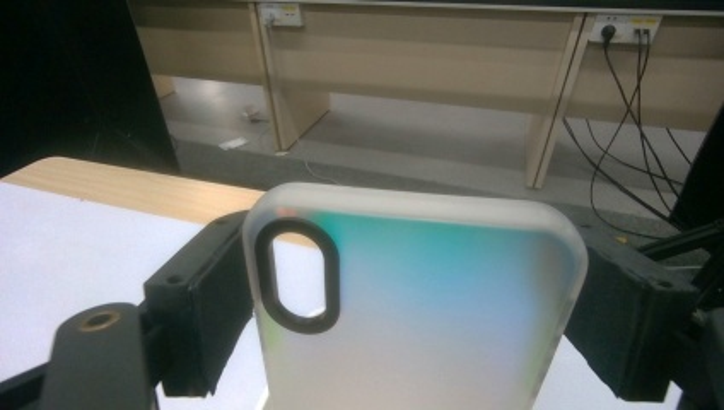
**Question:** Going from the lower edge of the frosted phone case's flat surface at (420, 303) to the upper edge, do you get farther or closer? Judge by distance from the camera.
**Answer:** closer

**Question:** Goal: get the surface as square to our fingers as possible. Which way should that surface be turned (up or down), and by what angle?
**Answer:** turn it up by 8 degrees

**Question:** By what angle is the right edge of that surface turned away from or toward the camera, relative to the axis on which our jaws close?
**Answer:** toward the camera by 6 degrees

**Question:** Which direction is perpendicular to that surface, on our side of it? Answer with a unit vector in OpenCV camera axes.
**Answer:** (-0.10, 0.43, -0.90)

